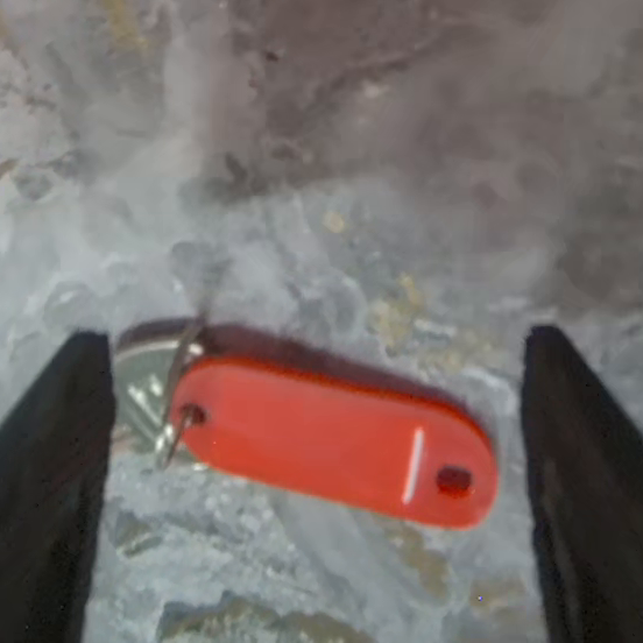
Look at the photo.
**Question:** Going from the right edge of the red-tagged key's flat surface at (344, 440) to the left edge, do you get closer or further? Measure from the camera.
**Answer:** Further

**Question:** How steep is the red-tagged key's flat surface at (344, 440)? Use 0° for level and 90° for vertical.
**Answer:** 5°

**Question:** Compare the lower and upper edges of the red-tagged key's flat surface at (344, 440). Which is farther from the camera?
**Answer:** Lower

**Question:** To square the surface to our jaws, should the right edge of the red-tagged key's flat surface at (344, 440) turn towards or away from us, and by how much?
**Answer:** Turn it away from us by 12°

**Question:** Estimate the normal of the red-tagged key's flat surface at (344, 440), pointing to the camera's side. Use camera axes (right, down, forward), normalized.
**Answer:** (-0.19, 0.64, -0.74)

